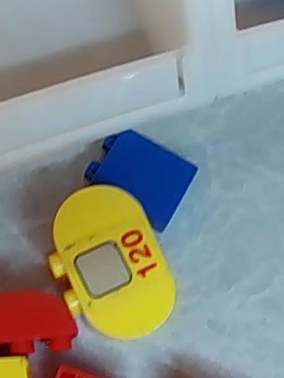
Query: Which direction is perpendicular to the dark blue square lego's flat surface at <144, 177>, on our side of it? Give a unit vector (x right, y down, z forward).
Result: (0.11, -0.29, -0.95)
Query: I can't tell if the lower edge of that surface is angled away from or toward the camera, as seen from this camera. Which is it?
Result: toward
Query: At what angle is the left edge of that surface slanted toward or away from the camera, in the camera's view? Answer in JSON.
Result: {"direction": "toward", "degrees": 7}
